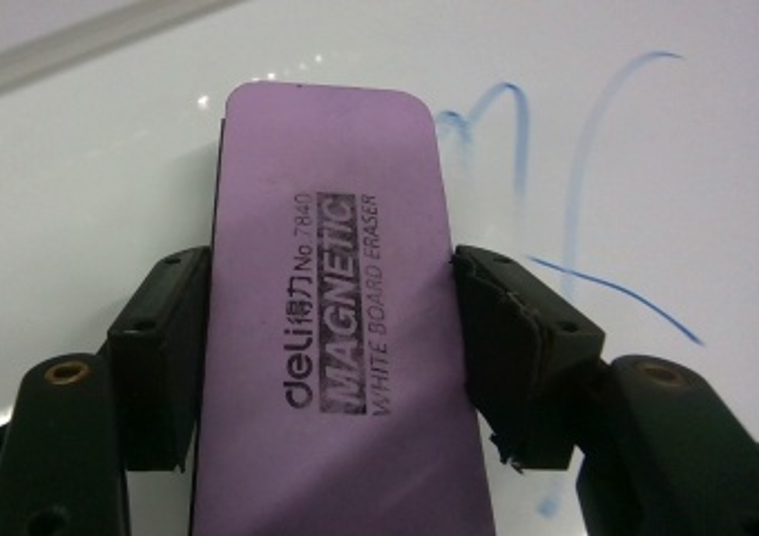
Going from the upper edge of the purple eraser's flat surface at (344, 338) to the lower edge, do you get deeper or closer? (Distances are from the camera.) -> Closer
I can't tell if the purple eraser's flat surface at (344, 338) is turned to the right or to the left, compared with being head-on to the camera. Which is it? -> Right
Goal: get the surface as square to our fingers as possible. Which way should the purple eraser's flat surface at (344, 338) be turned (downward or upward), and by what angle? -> Turn it down by 42°
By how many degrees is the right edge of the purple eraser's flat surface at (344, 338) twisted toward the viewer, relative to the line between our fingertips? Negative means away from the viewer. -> -4
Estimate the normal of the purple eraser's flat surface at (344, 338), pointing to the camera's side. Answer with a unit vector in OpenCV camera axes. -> x=0.24, y=-0.41, z=-0.88
